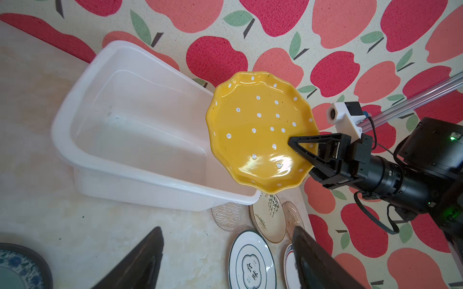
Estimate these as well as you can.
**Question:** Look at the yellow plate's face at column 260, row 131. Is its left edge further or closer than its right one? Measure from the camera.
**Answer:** closer

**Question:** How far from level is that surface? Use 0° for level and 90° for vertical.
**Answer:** 35 deg

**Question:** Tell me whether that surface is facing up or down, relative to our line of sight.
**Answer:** up

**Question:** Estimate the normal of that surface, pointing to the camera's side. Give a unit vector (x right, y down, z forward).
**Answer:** [0.22, -0.24, -0.95]

